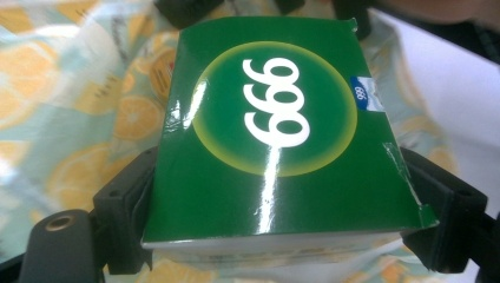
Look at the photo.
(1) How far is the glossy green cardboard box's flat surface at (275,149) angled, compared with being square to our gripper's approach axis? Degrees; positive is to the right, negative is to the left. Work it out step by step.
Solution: Normal (right, down, forward): (0.00, -0.45, -0.89)
Fingers: (0.00, -0.32, 0.95)
Result: 0
